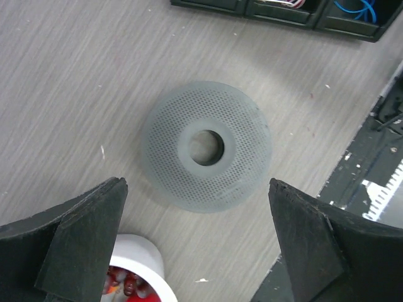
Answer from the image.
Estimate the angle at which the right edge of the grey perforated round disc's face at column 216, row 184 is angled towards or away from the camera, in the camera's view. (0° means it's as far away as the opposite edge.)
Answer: 8° away
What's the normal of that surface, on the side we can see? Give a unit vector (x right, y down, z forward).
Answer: (0.07, 0.05, -1.00)
